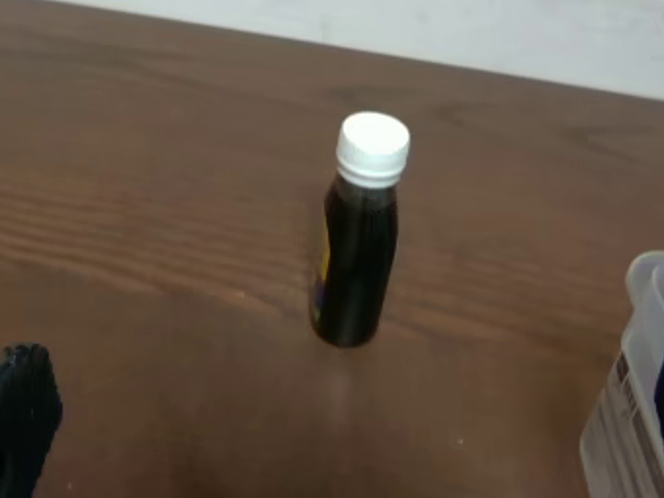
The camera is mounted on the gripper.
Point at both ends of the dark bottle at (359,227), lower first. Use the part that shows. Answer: (339,345) and (379,113)
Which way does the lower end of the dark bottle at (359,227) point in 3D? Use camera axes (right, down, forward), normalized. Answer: (-0.12, 0.81, 0.57)
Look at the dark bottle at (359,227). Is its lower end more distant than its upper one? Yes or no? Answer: Yes.
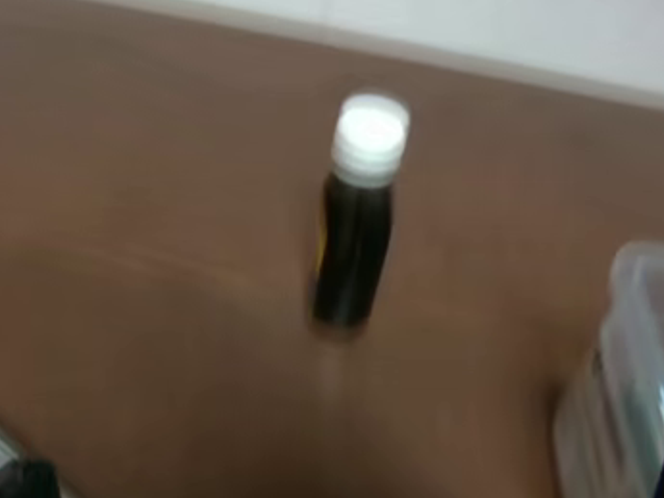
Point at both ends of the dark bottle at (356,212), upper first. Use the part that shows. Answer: (372,94) and (340,327)
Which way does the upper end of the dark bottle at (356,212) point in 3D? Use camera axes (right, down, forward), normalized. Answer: (0.10, -0.83, -0.54)
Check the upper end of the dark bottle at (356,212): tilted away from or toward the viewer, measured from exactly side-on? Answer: Toward the viewer.
